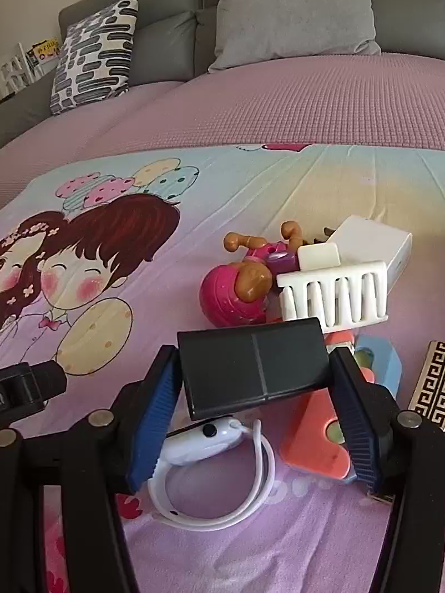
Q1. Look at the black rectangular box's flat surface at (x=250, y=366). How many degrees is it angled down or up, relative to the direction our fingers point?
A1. 39° up

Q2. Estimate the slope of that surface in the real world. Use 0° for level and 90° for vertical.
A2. 31°

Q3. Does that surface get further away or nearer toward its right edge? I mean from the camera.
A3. Further away

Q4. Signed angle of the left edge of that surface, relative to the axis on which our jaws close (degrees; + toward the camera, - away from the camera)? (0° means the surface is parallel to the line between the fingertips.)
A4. 9

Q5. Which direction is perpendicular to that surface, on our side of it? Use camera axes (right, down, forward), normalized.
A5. x=0.08, y=-0.32, z=-0.95

